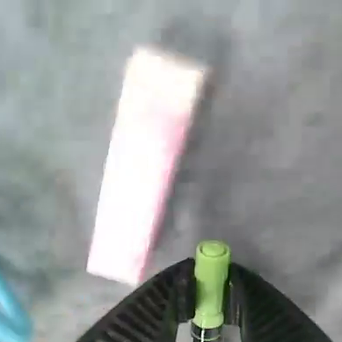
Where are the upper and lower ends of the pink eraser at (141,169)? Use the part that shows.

(170,54) and (113,281)

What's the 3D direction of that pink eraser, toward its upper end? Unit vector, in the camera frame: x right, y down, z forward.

x=0.26, y=-0.88, z=-0.39

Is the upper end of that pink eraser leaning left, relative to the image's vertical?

no

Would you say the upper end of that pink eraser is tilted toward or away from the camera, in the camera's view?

toward

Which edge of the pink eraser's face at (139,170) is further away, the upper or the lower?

lower

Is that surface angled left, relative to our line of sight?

yes

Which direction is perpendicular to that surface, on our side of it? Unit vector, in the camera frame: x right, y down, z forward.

x=-0.19, y=0.35, z=-0.92

